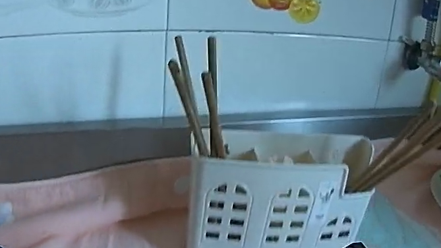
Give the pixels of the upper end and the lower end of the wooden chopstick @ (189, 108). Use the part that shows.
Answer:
(172, 59) and (205, 157)
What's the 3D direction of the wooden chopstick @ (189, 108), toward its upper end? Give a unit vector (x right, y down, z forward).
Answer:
x=-0.21, y=-0.74, z=-0.64
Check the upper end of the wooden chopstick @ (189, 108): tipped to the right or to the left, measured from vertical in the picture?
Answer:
left
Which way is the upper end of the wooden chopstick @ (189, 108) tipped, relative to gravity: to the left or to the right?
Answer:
left
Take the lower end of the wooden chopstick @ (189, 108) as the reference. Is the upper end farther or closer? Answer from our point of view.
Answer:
closer
